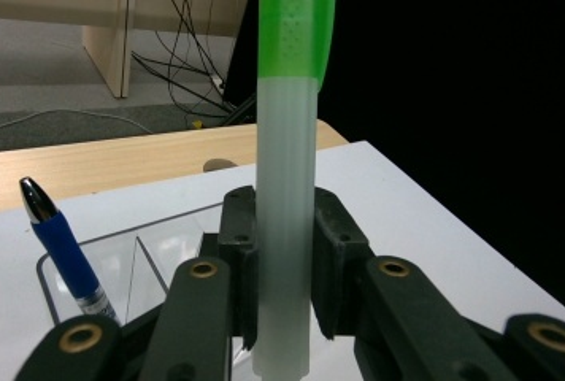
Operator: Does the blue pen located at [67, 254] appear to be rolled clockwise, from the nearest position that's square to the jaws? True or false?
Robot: false
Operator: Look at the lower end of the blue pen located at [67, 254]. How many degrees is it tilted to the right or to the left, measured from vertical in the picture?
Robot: right by 29 degrees
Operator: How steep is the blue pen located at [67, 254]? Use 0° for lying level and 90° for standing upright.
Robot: 61 degrees
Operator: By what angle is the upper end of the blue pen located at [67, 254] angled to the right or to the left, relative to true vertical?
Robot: left by 20 degrees
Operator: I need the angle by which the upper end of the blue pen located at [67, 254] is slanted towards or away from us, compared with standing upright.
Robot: away by 22 degrees
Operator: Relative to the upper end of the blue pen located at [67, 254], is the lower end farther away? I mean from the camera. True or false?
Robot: true
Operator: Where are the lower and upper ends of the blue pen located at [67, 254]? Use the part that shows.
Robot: [108, 327] and [24, 178]
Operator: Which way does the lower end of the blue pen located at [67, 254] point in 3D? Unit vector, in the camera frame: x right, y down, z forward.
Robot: (0.13, 0.86, 0.50)
